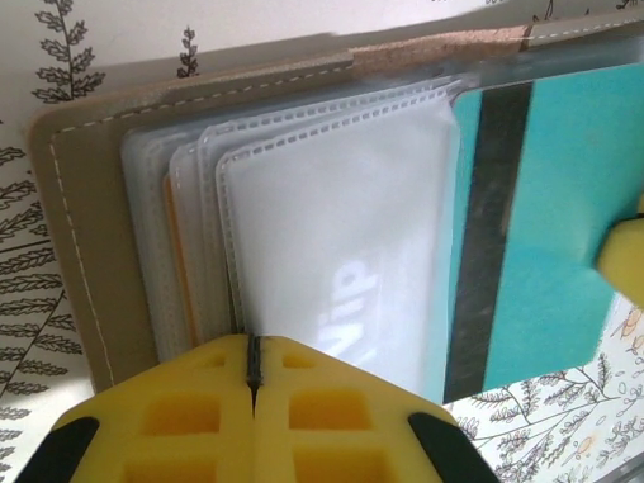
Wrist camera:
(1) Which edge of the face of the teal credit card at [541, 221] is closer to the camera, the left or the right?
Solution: The left edge.
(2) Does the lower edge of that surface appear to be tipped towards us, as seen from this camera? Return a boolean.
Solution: False
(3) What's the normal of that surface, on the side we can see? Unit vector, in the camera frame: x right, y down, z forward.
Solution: (0.39, 0.49, -0.78)
